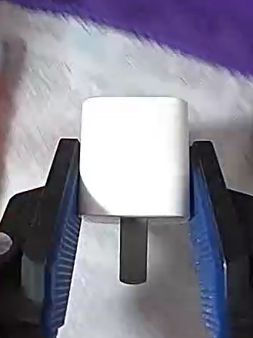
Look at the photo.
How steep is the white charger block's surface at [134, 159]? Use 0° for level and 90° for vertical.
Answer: 3 degrees
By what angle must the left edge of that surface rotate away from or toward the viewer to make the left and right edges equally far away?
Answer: turn it toward the viewer by 7 degrees
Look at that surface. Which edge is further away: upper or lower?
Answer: upper
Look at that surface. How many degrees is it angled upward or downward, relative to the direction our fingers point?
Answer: up by 41 degrees
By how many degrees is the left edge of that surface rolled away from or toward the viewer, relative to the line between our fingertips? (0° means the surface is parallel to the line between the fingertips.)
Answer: away by 7 degrees
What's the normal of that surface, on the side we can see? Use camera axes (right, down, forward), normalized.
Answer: x=-0.13, y=-0.17, z=-0.98
